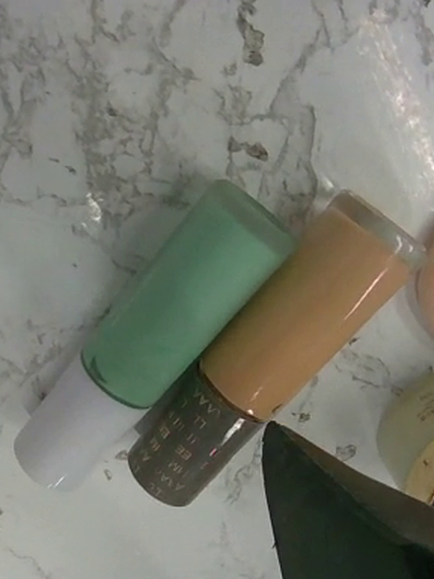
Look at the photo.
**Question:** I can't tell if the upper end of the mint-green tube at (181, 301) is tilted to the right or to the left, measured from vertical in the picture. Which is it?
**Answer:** right

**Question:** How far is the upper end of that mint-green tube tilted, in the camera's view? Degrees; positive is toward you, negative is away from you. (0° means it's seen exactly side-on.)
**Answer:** 14

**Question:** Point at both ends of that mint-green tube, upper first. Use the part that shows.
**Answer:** (260, 205) and (106, 392)

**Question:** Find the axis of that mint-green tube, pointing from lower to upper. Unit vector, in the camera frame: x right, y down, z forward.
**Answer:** [0.63, -0.75, -0.18]

